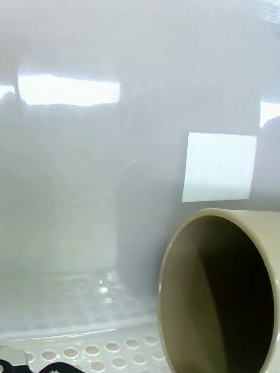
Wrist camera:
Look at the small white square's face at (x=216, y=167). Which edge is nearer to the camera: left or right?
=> Left
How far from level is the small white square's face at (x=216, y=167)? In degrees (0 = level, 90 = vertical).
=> 3 degrees
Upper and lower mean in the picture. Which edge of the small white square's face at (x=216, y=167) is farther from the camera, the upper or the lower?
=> Lower
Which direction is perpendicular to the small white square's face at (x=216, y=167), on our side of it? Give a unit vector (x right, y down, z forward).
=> x=0.41, y=0.32, z=-0.85
